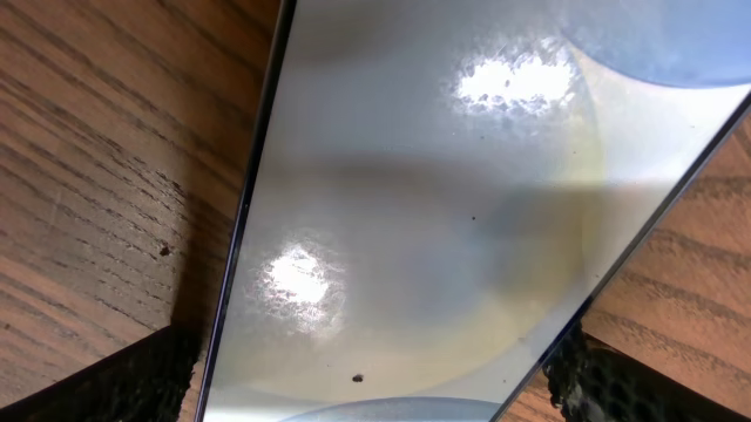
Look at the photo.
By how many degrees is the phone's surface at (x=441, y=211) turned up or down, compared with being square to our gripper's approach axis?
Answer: 1° down
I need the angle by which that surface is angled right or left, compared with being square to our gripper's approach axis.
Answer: 1° right
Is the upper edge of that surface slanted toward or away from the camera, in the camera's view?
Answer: toward the camera
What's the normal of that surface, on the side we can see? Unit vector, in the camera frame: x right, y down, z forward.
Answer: x=0.01, y=0.46, z=-0.89
